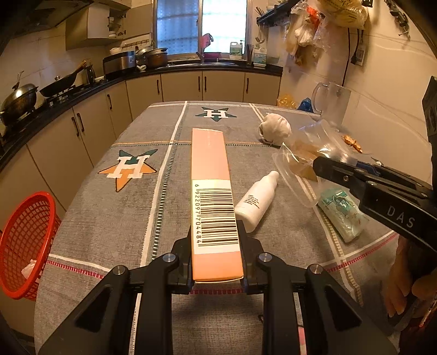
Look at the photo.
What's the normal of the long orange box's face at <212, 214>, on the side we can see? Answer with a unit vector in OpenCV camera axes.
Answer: [0.11, -0.57, -0.81]
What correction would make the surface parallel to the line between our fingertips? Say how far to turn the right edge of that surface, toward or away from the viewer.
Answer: Turn it 5° toward the viewer
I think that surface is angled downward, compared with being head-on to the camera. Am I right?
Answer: No
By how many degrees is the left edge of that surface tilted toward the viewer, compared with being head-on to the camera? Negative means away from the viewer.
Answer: 5
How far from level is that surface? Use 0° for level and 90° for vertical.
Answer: 14°
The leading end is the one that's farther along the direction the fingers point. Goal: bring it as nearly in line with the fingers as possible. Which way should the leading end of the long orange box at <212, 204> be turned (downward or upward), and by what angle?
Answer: Turn it 41° down
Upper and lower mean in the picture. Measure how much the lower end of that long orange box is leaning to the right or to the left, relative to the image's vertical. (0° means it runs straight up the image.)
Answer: 3° right
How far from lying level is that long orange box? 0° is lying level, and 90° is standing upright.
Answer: 14°
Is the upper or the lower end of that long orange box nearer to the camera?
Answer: Lower
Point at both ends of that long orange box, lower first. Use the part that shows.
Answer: <216, 281> and <208, 127>
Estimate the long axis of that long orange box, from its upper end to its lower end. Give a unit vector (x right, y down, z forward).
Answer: [0.06, 0.82, -0.57]
